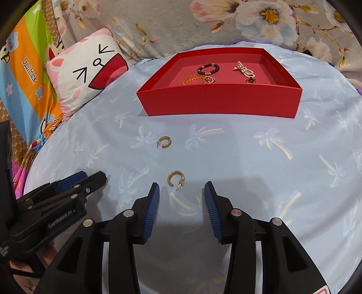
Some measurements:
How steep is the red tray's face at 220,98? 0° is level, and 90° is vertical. 88°
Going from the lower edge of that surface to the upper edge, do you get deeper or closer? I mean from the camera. closer
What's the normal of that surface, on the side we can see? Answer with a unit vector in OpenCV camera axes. [-0.25, 0.79, -0.56]
